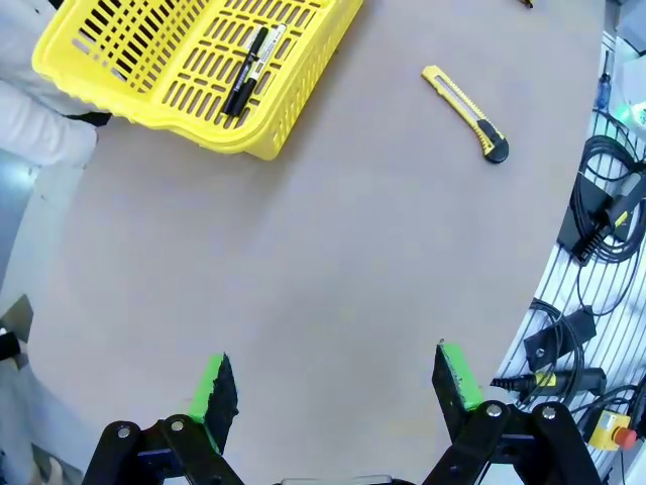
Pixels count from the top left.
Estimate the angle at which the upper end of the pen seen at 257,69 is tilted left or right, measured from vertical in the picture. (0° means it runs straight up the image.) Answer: 28° right
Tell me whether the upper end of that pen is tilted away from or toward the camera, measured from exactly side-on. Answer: away
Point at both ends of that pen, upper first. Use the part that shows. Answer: 283,24 and 233,116
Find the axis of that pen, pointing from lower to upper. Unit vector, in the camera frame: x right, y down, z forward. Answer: [0.36, -0.93, 0.09]
